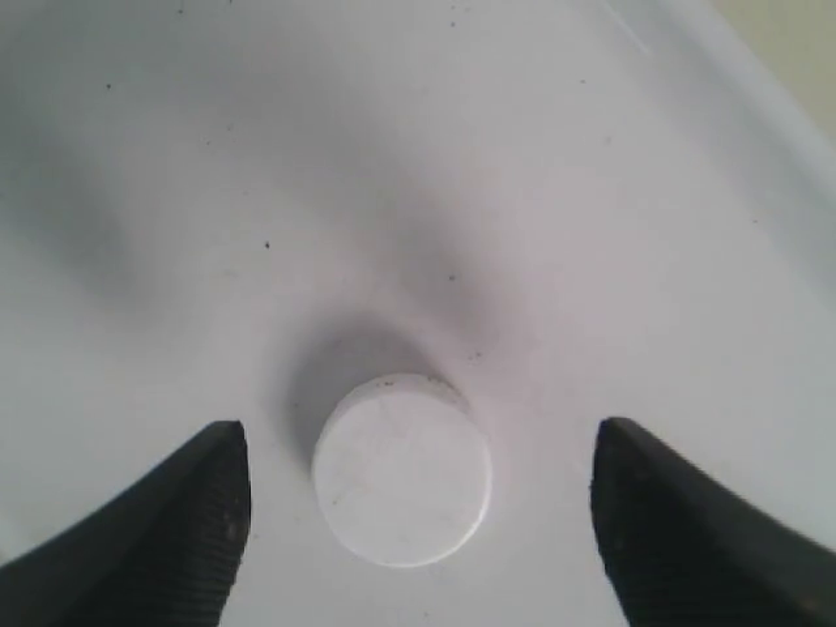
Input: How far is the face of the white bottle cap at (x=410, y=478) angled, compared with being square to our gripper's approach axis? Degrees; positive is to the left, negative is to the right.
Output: -1
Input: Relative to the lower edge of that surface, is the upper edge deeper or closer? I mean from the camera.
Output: Closer
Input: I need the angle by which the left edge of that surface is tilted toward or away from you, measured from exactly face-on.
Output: 2 degrees toward
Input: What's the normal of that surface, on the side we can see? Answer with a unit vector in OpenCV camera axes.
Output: (0.04, 0.11, -0.99)
